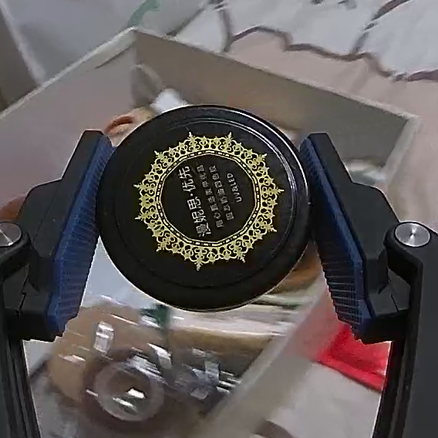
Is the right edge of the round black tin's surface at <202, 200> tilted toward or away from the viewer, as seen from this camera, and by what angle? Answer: 2 degrees toward
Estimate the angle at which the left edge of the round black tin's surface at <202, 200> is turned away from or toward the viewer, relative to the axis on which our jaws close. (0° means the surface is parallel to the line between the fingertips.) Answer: 2 degrees away
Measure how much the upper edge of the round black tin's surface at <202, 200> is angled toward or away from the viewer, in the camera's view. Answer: 14 degrees away
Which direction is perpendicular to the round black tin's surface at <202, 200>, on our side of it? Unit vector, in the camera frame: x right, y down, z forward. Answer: x=0.00, y=-0.20, z=-0.98
